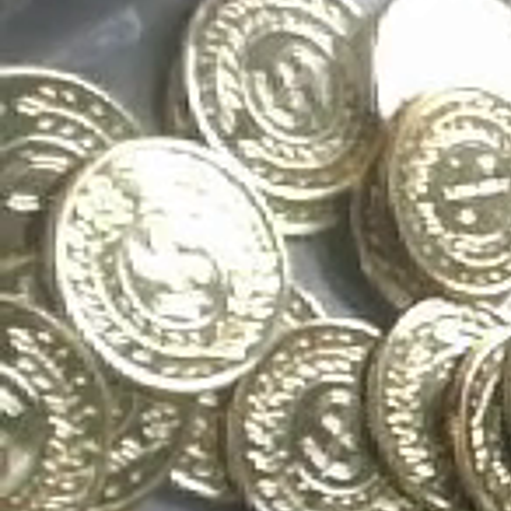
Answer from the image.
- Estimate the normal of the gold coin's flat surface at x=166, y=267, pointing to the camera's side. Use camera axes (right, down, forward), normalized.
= x=0.61, y=-0.18, z=-0.77
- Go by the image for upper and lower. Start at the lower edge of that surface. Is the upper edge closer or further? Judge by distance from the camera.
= further
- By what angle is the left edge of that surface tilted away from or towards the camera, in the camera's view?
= 36° towards
